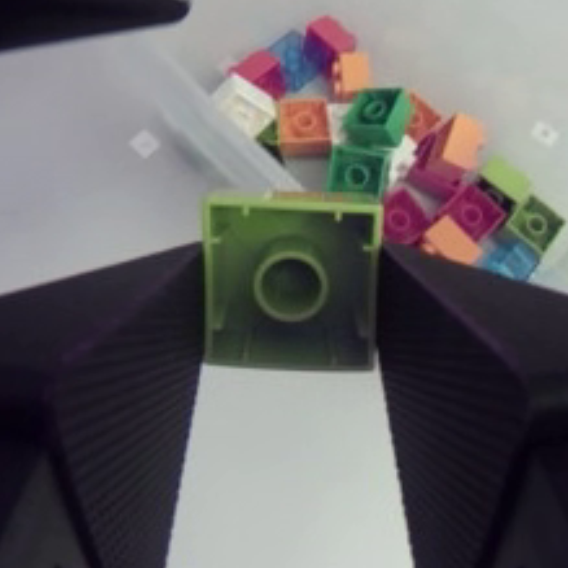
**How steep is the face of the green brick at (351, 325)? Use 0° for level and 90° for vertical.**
30 deg

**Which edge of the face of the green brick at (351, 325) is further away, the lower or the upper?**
the lower edge

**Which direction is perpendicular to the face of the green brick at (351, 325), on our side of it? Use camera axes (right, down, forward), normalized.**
[-0.04, 0.25, -0.97]

